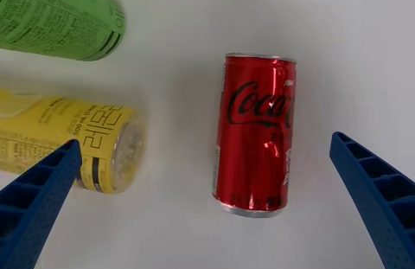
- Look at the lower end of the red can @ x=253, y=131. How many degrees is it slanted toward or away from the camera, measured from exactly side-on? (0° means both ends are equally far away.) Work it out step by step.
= Ends: lower x=249, y=216; upper x=257, y=55
Axis, upper to lower (right, down, forward): x=-0.06, y=0.99, z=0.13
Result: Away by 7 deg
